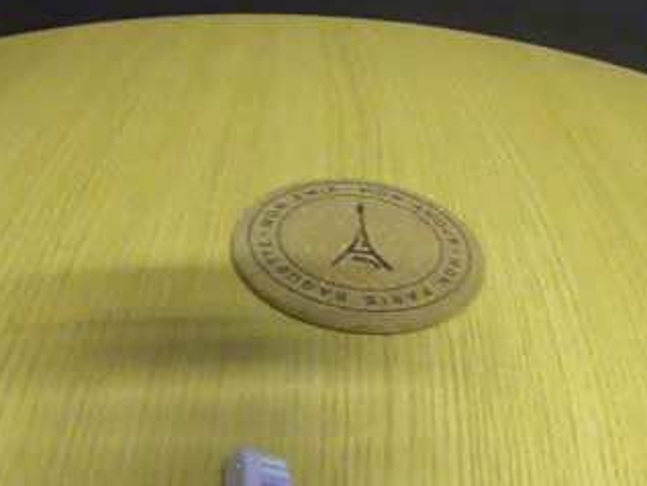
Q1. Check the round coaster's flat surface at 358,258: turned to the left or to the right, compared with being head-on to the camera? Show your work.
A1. Normal (right, down, forward): (0.09, -0.76, -0.64)
Result: right

